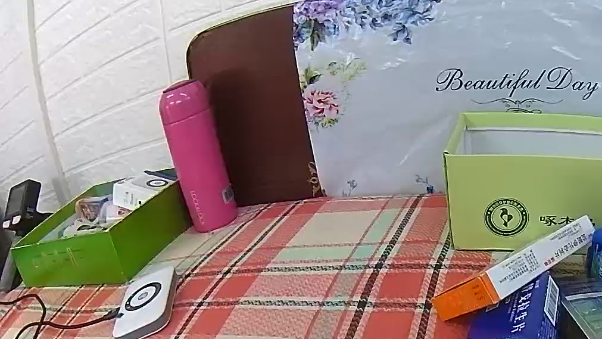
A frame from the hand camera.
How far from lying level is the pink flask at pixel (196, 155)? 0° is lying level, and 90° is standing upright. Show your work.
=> Ends: lower (218, 228); upper (180, 81)
Axis, upper to lower (right, down, forward): (0.21, 0.93, 0.30)
Up: (-0.21, -0.94, -0.28)
Result: 89°
